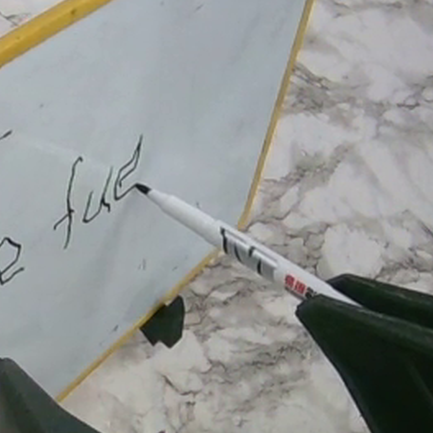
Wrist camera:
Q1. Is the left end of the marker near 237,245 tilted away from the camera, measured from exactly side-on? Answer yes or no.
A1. Yes

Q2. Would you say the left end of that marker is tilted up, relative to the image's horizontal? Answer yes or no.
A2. Yes

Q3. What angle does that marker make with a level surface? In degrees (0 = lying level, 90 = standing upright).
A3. 34 degrees

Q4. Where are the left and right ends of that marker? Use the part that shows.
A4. 136,185 and 351,313

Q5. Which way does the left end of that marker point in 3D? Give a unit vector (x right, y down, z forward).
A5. (-0.82, -0.52, 0.23)

